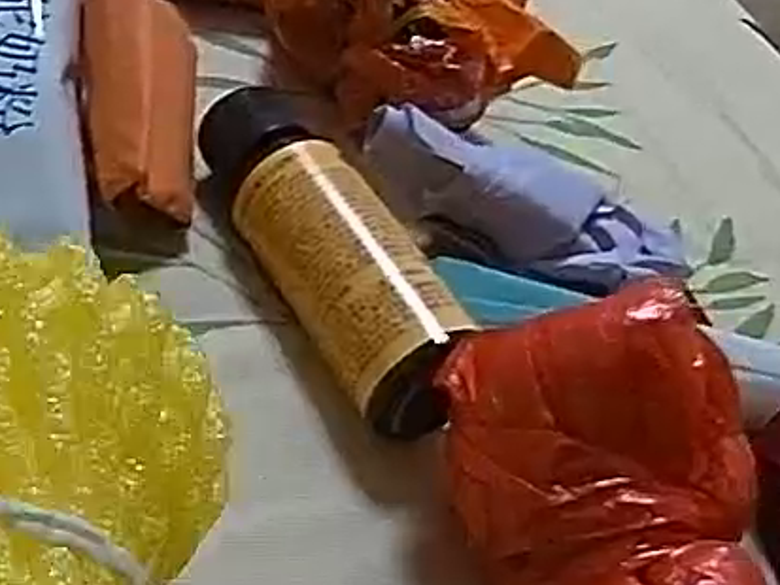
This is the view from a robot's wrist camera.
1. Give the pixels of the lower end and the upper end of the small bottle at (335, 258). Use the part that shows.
(444, 422) and (220, 99)
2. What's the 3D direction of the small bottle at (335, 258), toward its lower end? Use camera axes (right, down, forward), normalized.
x=0.50, y=0.70, z=-0.50
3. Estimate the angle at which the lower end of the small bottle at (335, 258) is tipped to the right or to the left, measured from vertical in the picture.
To the right by 35°
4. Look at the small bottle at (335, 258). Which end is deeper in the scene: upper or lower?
The upper end
